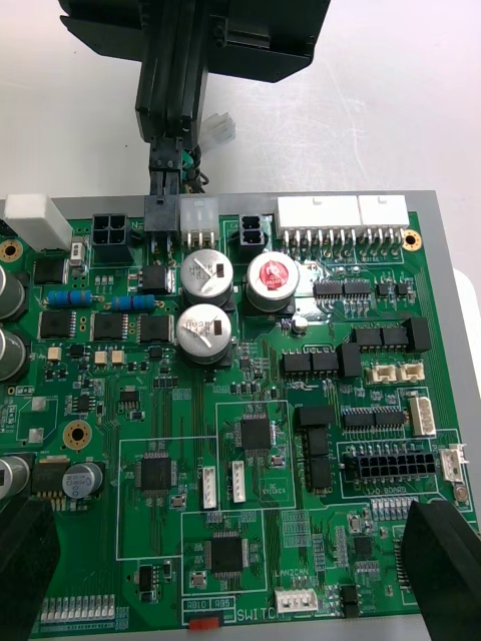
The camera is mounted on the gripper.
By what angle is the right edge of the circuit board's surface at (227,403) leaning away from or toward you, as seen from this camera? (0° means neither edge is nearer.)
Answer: Away by 1 deg
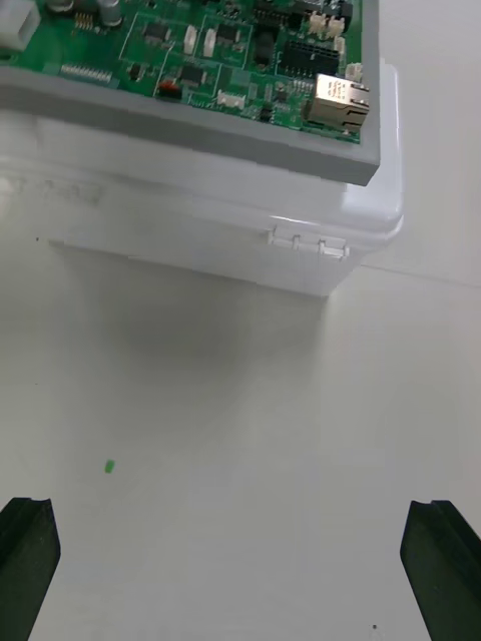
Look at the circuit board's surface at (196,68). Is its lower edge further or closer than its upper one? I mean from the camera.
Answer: Closer
